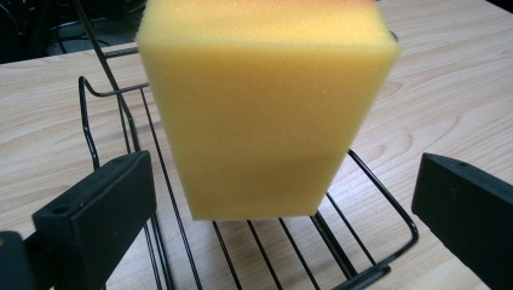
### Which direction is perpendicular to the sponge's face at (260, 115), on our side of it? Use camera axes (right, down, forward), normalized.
x=0.05, y=0.77, z=-0.64

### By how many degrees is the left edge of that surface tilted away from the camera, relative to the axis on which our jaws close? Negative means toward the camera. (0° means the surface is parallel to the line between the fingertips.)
-3

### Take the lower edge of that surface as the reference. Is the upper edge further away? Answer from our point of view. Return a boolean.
false

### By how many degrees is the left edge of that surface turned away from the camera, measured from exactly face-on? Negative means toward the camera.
-5

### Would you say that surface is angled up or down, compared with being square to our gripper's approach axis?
down

